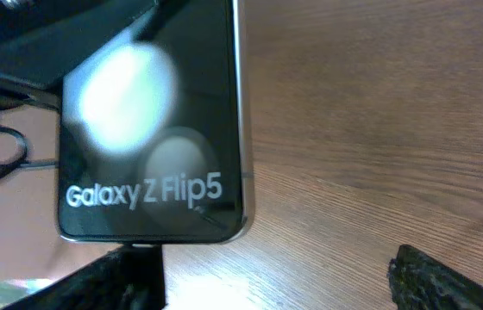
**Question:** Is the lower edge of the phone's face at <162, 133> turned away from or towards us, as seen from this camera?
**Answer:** Towards

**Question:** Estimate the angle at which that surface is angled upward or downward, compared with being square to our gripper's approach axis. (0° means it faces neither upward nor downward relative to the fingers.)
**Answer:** Up by 31 degrees

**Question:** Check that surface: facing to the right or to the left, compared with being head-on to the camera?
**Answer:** Left

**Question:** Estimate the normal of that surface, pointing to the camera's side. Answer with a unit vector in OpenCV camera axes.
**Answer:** x=-0.41, y=-0.10, z=-0.91

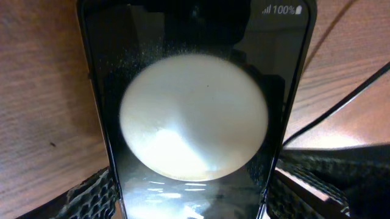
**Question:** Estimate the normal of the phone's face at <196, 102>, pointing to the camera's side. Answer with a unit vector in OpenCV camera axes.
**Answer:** x=0.01, y=0.42, z=-0.91

